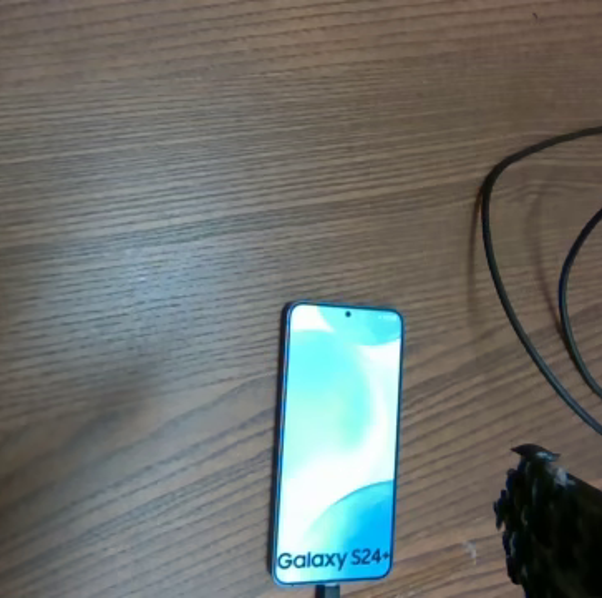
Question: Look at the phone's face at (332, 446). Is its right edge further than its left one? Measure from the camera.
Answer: yes

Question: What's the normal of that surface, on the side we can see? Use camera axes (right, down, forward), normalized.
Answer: [0.41, -0.03, -0.91]

